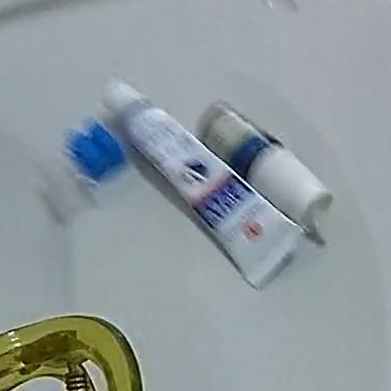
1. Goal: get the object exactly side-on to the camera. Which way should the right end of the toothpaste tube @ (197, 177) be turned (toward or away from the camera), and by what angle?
turn it away from the camera by 33°
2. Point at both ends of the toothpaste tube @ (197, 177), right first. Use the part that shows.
(285, 267) and (105, 91)
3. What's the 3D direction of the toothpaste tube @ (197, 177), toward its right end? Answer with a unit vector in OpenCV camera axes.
x=0.61, y=0.61, z=-0.50
